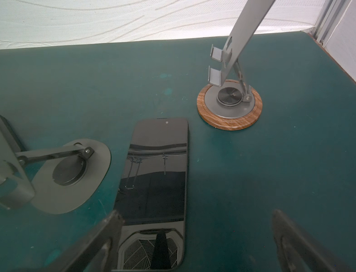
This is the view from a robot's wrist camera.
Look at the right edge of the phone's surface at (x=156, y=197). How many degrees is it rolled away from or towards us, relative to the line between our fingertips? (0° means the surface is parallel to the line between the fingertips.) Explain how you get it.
Normal (right, down, forward): [-0.14, -0.59, -0.80]
Line between the fingertips: [1.00, 0.00, -0.10]
Result: towards by 3°

